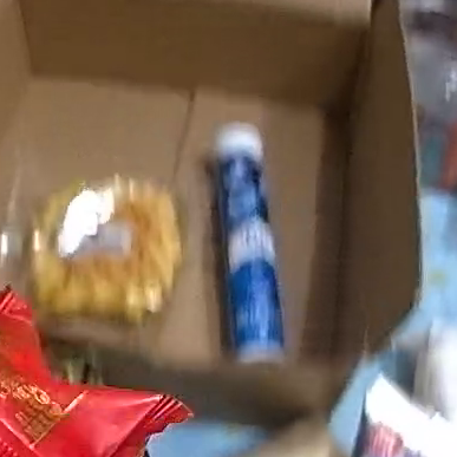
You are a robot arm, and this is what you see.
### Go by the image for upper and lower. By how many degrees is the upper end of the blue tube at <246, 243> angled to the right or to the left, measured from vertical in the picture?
To the left by 5°

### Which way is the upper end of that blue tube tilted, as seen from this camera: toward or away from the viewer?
Away from the viewer

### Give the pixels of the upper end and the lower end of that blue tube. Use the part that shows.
<234, 124> and <254, 362>

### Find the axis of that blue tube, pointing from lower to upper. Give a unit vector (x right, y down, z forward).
(-0.06, -0.84, 0.54)

